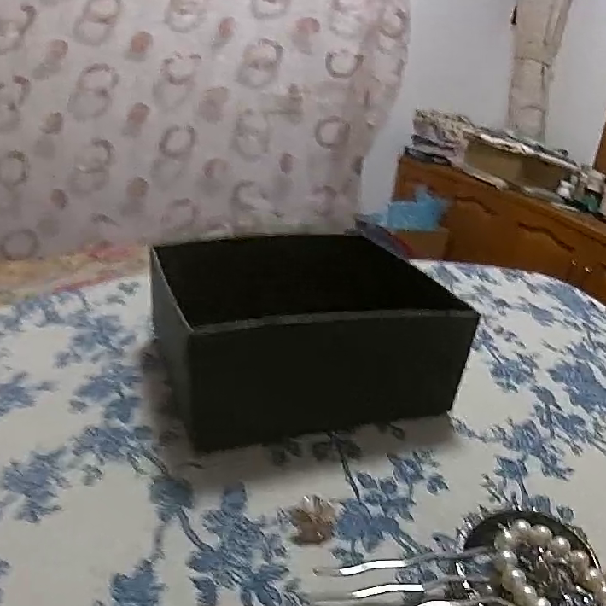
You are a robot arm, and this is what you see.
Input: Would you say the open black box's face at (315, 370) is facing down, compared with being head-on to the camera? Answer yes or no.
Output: Yes
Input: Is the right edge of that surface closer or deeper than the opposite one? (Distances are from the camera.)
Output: Deeper
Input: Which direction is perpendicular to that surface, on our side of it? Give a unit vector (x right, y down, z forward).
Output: (0.34, 0.41, -0.85)
